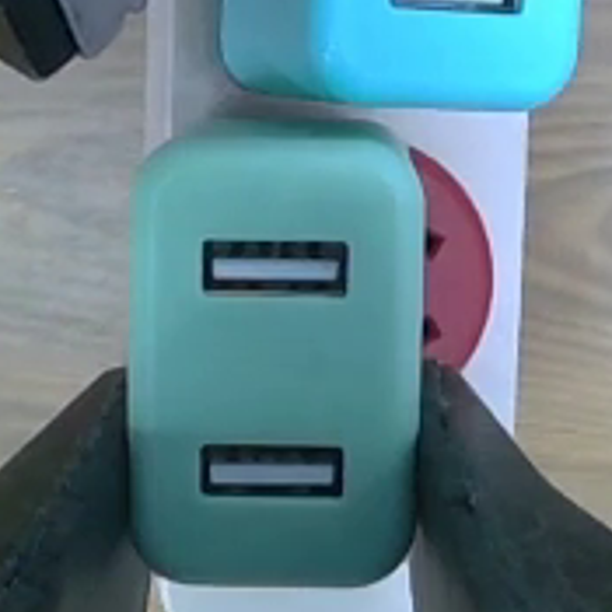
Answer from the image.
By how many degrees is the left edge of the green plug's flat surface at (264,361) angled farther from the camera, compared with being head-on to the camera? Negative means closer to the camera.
-1
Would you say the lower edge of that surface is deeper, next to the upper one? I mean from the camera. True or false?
True
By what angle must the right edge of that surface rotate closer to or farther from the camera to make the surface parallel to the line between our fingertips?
Turn it closer to the camera by 4°
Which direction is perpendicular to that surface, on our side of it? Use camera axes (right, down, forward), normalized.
[0.05, 0.17, -0.98]
